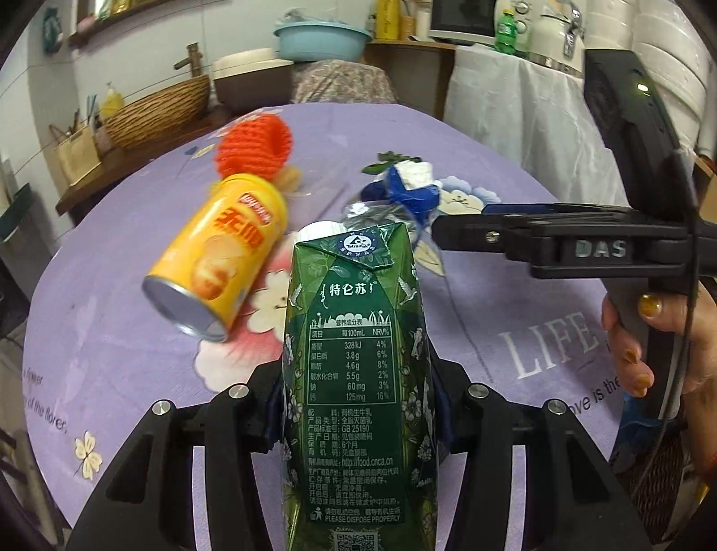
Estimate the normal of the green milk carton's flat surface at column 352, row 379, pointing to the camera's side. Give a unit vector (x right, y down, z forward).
(-0.08, -0.50, -0.86)
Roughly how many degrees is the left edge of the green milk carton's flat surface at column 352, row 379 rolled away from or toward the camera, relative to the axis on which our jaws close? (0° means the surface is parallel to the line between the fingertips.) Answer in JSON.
{"direction": "away", "degrees": 5}
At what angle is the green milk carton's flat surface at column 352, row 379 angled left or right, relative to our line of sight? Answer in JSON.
{"direction": "left", "degrees": 6}
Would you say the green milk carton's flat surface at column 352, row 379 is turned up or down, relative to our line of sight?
up
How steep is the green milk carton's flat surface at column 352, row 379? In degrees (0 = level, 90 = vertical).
13 degrees
